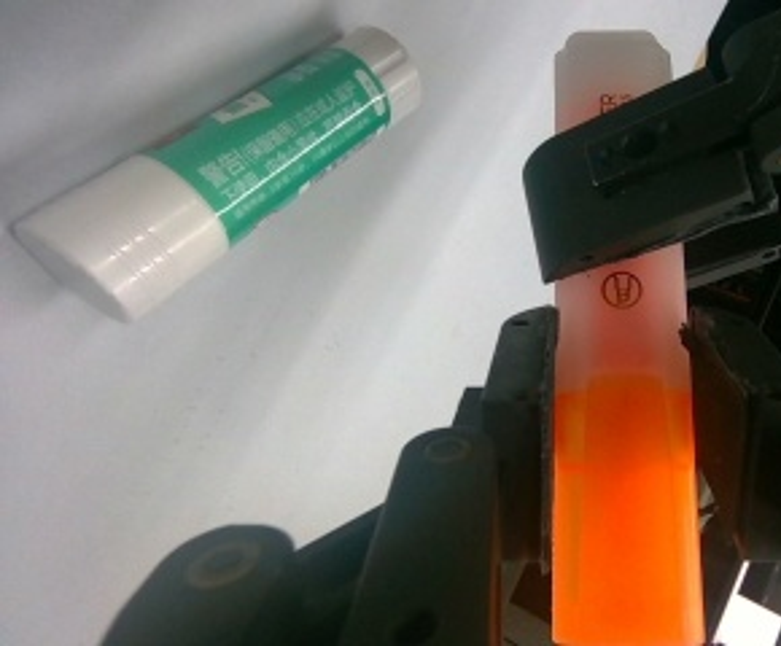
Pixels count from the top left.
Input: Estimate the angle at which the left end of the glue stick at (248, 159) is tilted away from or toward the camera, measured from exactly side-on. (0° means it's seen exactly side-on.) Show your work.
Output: Ends: left (68, 285); right (404, 50)
Axis, right to left (right, down, forward): (-0.61, 0.69, -0.39)
Result: 27 deg toward
